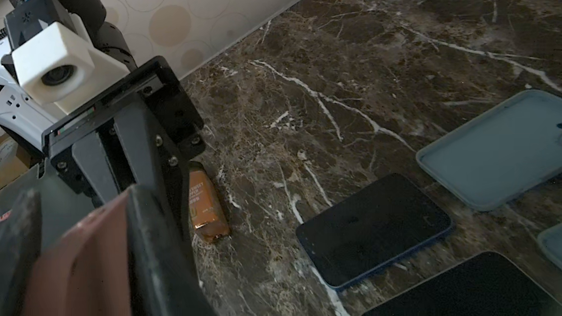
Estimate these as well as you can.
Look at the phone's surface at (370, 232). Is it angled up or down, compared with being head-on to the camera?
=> up
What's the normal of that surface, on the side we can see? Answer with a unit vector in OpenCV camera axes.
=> x=-0.31, y=-0.52, z=-0.80
